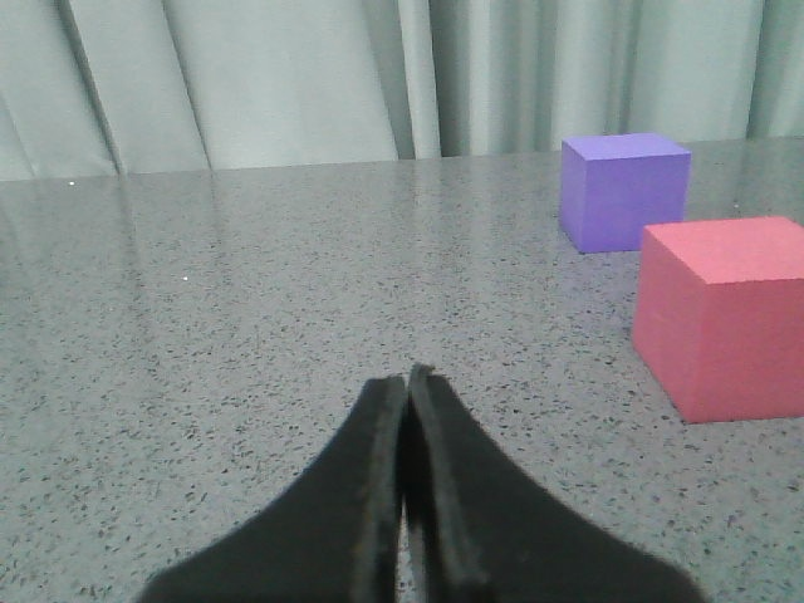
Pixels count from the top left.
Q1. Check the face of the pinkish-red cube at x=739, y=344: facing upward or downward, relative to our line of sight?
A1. Downward

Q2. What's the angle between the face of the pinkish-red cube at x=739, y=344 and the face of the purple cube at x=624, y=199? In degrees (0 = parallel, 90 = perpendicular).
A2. 1°

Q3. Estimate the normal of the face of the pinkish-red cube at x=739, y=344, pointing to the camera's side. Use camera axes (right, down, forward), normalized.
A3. [-0.03, 0.45, -0.89]

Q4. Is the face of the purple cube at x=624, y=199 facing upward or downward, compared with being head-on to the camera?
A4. Downward

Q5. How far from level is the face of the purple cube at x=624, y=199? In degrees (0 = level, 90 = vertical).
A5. 90°

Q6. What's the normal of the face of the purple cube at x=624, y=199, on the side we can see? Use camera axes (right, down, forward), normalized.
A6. [-0.02, 0.45, -0.89]

